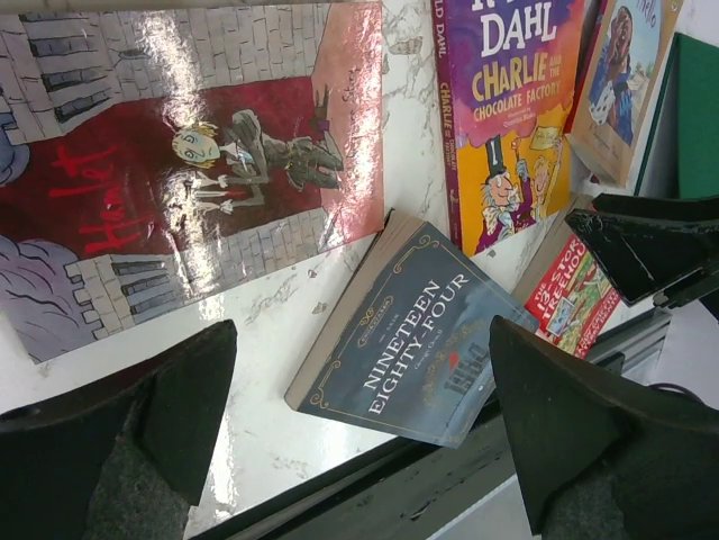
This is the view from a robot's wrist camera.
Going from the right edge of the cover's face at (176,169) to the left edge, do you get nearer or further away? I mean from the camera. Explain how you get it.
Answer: Normal (right, down, forward): x=0.61, y=0.39, z=-0.69
Result: nearer
